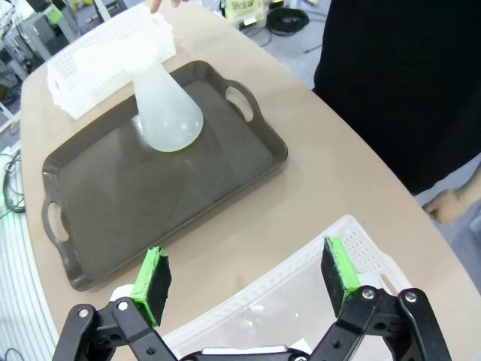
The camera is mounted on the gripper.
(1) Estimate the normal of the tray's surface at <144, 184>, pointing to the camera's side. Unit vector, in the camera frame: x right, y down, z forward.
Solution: x=-0.12, y=-0.42, z=-0.90
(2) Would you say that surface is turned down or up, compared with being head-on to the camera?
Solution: up
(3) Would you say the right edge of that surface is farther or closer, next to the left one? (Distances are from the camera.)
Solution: closer
